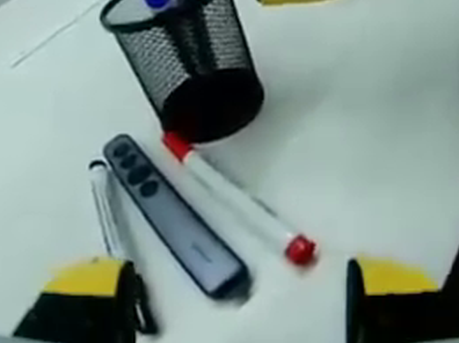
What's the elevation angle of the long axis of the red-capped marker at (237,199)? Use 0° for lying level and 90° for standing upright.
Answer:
1 degree
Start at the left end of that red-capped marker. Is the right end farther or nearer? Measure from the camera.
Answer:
nearer
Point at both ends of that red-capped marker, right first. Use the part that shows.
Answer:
(313,261) and (164,134)
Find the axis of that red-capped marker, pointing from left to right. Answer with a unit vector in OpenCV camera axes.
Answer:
[0.60, 0.49, -0.63]
